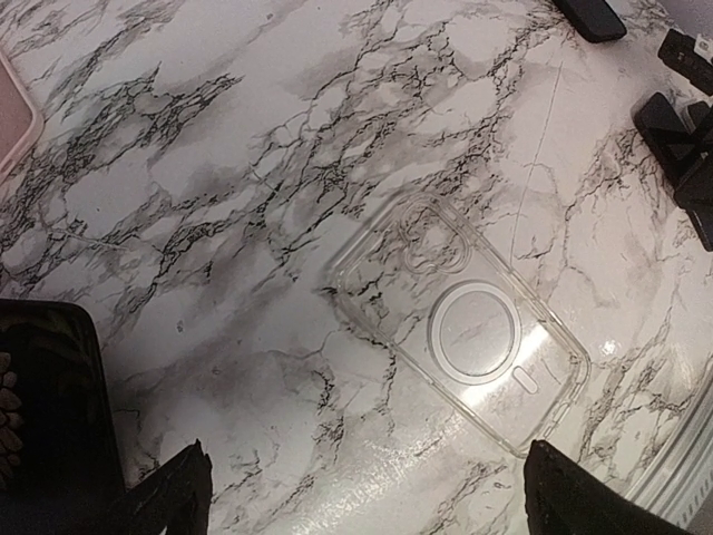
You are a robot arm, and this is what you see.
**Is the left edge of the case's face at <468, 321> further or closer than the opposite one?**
Closer

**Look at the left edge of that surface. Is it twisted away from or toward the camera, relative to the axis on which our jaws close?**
Toward the camera

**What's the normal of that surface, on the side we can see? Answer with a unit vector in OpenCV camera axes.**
[0.14, -0.16, -0.98]

